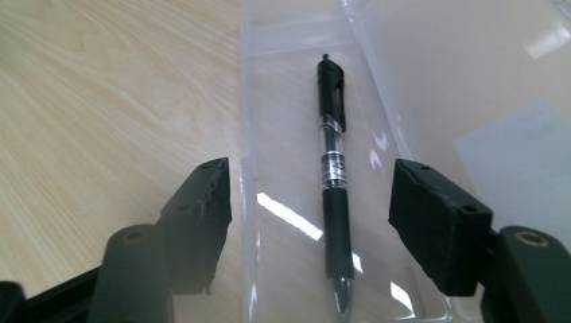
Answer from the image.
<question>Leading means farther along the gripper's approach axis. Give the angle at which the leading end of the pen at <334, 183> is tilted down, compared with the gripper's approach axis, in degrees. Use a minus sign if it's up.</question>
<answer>-44</answer>
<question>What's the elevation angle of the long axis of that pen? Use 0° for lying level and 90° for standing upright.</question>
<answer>3 degrees</answer>
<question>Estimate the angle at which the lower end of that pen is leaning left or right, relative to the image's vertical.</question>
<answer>right by 3 degrees</answer>
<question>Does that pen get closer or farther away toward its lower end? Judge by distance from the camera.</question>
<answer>closer</answer>
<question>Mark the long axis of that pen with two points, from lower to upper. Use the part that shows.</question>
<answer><341, 322> and <328, 54></answer>
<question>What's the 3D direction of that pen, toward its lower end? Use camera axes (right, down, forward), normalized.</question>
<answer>x=-0.03, y=0.88, z=-0.47</answer>
